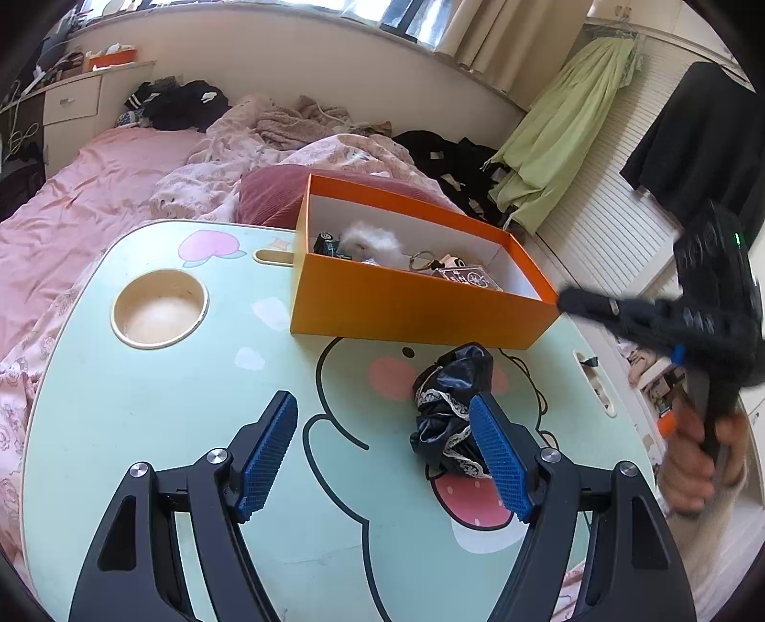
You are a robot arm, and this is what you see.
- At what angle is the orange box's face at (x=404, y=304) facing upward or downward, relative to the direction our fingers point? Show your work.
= Normal (right, down, forward): [0.17, 0.74, -0.65]
Fingers: [-0.01, -0.23, 0.97]
Result: 35° downward.
